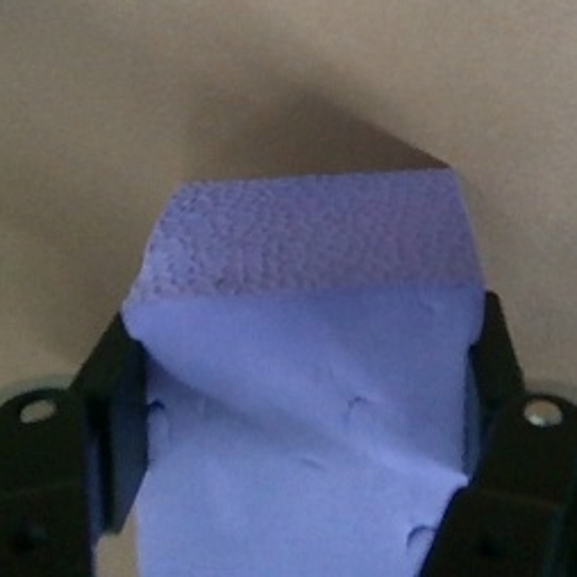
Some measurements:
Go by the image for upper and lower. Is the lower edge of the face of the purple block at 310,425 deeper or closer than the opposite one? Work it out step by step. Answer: Normal (right, down, forward): (-0.07, 0.37, -0.92)
Result: deeper
